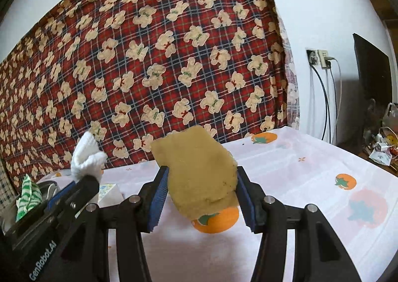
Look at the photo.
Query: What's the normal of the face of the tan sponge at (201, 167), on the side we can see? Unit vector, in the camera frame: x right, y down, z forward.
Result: (-0.10, -0.75, -0.65)
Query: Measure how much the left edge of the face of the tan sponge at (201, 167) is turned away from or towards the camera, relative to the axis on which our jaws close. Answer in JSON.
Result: {"direction": "away", "degrees": 6}
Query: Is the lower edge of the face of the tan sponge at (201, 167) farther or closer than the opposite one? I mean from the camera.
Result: Closer
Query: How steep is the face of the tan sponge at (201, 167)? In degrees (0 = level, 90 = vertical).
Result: 22 degrees
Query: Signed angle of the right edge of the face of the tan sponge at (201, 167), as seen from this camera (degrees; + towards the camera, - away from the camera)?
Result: 7
